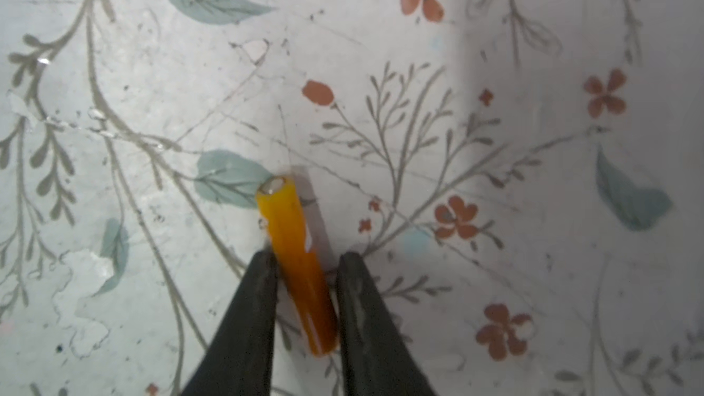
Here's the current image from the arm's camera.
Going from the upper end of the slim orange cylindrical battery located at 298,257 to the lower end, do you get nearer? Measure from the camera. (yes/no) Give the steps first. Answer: Ends: lower 329,352; upper 272,178
Axis, upper to lower (right, down, forward): [0.28, 0.85, 0.44]
Result: No.
